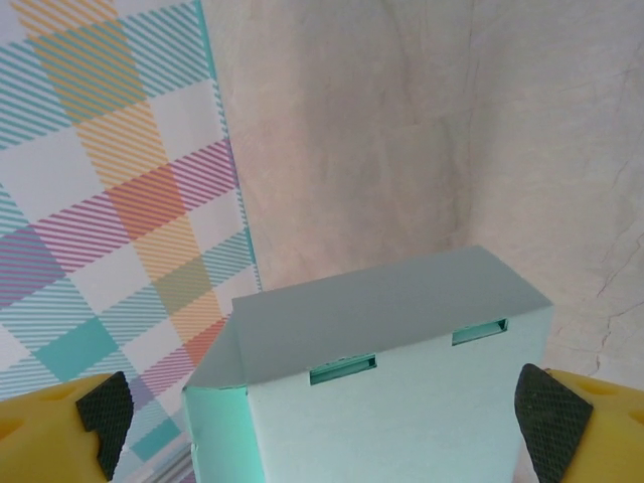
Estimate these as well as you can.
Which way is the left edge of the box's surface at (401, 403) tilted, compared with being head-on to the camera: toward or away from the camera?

Toward the camera.

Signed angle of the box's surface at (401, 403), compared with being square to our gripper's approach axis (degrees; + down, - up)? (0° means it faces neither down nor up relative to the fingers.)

0

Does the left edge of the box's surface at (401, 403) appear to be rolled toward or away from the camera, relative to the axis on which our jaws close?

Toward the camera.

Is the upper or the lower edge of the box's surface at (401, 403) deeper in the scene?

The lower edge.

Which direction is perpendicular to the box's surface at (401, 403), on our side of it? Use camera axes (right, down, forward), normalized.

x=0.27, y=0.42, z=-0.87

